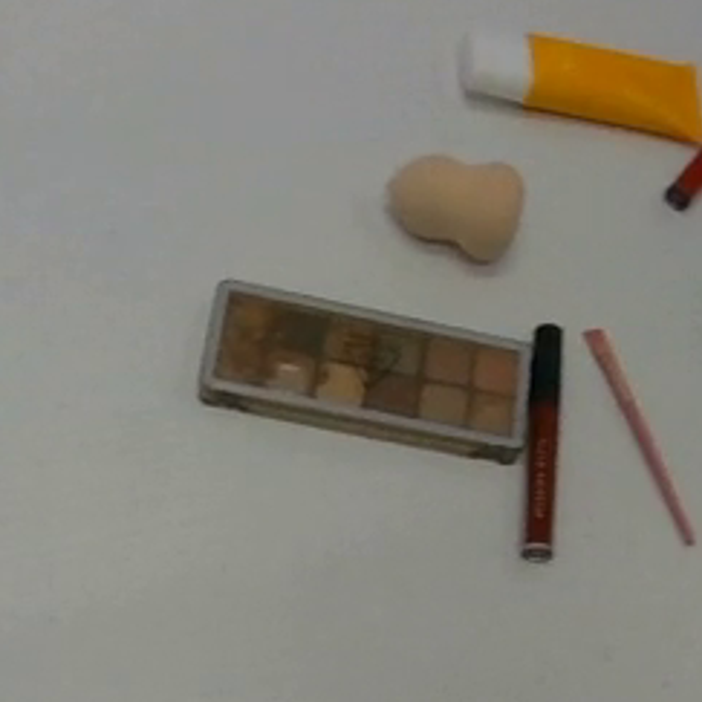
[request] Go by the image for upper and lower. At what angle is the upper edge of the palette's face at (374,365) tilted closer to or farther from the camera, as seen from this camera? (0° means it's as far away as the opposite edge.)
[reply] 31° farther
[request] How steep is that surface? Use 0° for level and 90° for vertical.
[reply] 2°
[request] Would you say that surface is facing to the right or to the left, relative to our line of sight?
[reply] Right
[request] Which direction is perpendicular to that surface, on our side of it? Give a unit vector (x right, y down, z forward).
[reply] (0.16, -0.51, -0.84)
